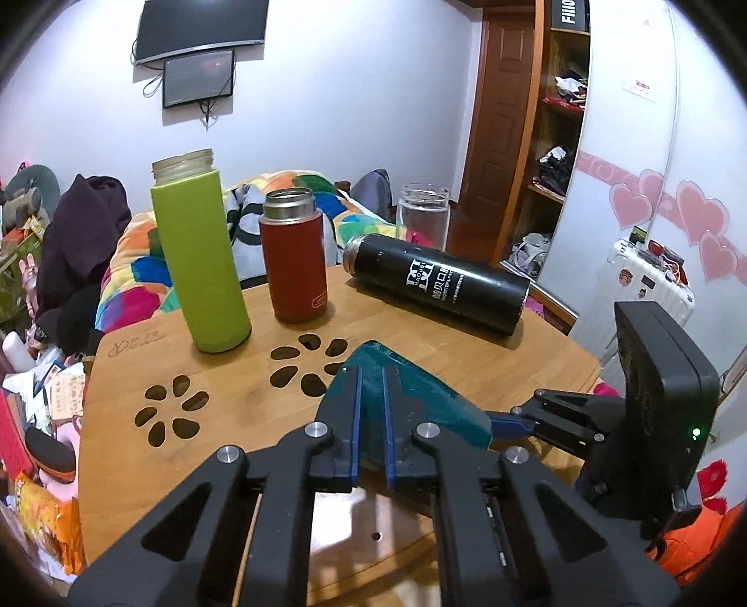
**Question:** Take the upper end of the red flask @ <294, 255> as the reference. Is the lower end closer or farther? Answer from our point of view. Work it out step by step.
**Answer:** Ends: lower <301, 323>; upper <291, 187>
Axis, upper to lower (right, down, forward): x=-0.04, y=0.85, z=0.52
Result: farther

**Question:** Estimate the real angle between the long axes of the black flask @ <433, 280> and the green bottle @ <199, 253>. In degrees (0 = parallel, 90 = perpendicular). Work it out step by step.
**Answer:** Ends: right <522, 310>; left <343, 253>
Axis, left to right (right, down, forward): x=0.86, y=0.32, z=-0.41
Other ends: upper <187, 153>; lower <225, 352>
Other axis, lower to upper: x=0.07, y=-0.84, z=-0.54
Result: 89°

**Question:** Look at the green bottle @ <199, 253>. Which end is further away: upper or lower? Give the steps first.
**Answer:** Ends: upper <187, 153>; lower <225, 352>
Axis, lower to upper (right, down, forward): x=0.07, y=-0.84, z=-0.54
Result: lower

